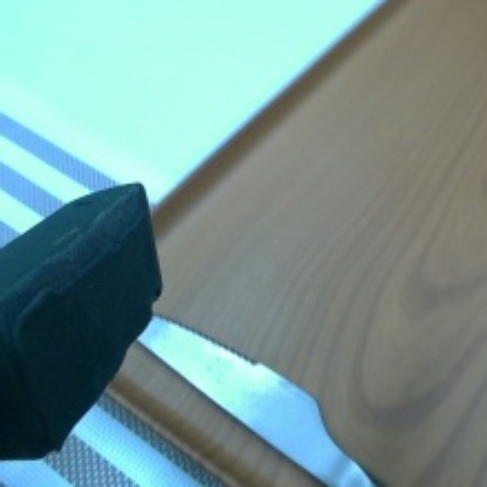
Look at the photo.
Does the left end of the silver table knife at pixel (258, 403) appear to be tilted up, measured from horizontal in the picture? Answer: yes
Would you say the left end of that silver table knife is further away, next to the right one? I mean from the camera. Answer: yes
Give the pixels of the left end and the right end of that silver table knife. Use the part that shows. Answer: (148, 321) and (371, 486)
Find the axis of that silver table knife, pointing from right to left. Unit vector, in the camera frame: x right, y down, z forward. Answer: [-0.75, -0.49, 0.45]
